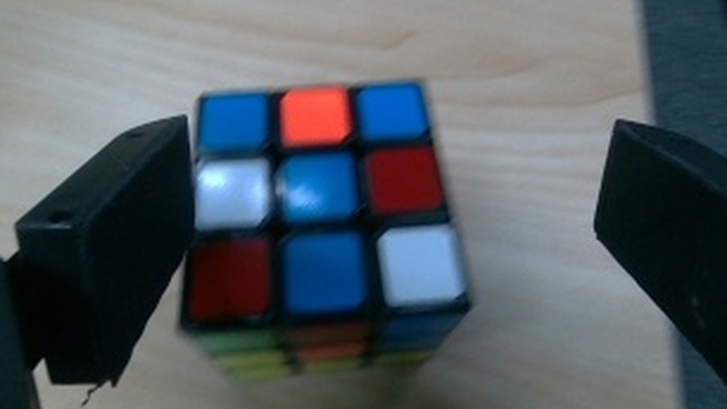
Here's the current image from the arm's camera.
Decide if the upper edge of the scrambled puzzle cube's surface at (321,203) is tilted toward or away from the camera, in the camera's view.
away
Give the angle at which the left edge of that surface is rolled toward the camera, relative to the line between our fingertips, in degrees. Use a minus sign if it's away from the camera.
1
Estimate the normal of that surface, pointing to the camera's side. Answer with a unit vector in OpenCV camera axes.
x=0.06, y=-0.39, z=-0.92
